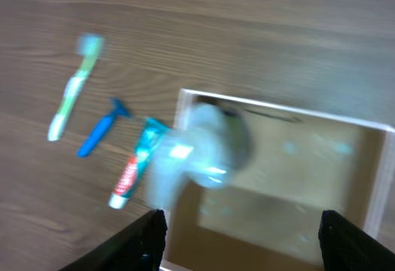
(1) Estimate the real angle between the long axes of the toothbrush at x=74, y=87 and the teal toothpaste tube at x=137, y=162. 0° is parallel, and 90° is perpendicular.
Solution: 5°
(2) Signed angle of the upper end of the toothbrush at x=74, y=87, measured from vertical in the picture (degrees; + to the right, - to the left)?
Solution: 25
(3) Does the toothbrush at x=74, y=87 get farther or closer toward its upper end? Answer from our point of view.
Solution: closer
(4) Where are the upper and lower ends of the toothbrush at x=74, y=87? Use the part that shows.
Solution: x=98, y=35 and x=50, y=141
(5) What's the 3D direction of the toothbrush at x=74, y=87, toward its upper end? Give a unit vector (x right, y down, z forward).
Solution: (0.47, -0.85, -0.23)
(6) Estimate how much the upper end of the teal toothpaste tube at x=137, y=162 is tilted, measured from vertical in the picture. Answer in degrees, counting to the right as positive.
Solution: 27
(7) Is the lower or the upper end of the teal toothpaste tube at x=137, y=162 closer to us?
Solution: upper
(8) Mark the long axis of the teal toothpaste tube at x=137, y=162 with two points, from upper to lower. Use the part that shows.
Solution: x=158, y=121 and x=114, y=208
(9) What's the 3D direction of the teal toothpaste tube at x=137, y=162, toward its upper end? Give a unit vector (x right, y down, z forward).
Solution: (0.46, -0.88, -0.15)
